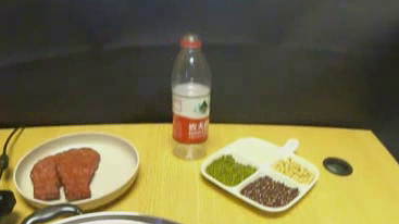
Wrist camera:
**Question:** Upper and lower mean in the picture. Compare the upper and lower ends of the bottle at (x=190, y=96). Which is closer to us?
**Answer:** upper

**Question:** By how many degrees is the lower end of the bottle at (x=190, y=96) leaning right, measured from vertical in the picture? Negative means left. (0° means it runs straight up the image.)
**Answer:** -1

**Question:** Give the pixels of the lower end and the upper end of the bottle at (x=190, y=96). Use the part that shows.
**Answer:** (x=188, y=159) and (x=190, y=34)

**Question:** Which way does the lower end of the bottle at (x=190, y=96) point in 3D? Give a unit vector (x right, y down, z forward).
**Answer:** (-0.05, 0.96, 0.28)

